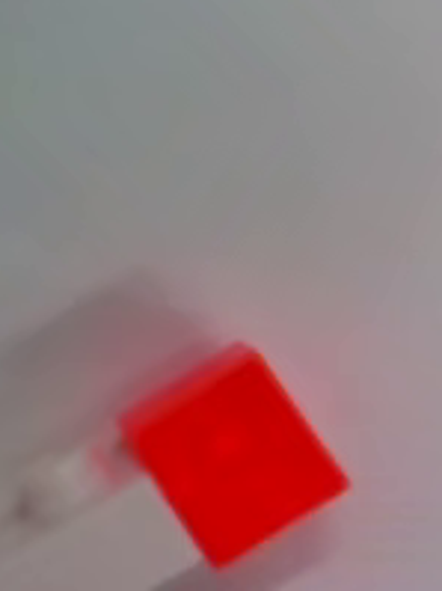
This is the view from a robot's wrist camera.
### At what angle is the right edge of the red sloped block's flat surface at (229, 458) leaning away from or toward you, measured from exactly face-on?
Away from me by 10 degrees.

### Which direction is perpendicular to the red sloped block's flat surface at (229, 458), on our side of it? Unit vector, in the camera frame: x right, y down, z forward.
x=0.17, y=-0.04, z=-0.99

